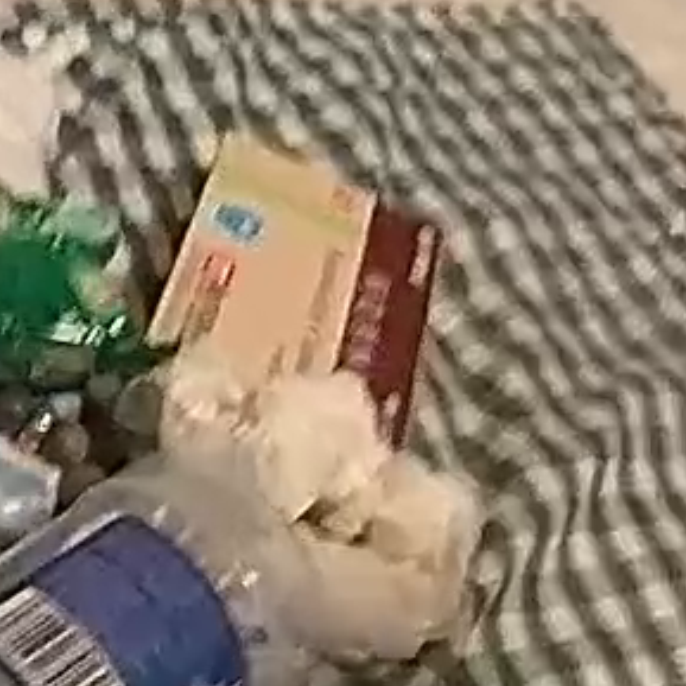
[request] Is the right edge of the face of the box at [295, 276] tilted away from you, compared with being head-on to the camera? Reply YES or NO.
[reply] YES
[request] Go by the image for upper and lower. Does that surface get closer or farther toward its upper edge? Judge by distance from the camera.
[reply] Farther
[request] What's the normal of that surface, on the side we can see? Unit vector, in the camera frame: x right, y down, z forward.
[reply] (0.40, -0.66, -0.64)
